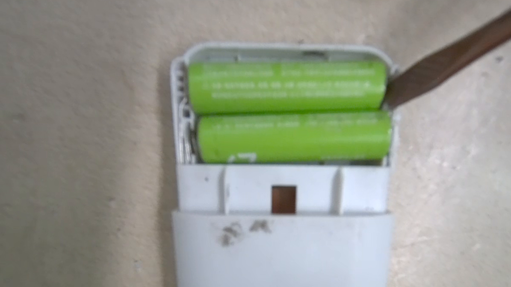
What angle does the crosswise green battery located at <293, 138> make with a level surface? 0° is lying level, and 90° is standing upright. 3°
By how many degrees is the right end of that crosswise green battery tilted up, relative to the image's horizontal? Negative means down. 2
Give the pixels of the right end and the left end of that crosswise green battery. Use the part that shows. <391, 135> and <197, 141>
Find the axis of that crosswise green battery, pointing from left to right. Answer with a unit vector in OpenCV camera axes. x=1.00, y=-0.04, z=-0.07
